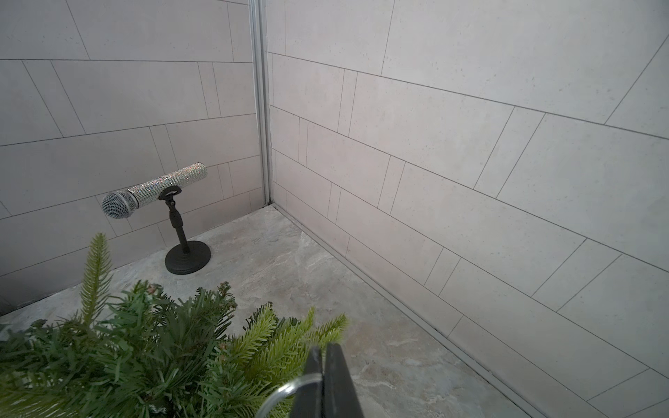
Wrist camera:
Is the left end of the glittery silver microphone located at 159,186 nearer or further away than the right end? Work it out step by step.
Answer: Ends: left 103,210; right 205,166
Axis, right to left (right, down, forward): (-0.34, 0.44, -0.83)
Result: nearer
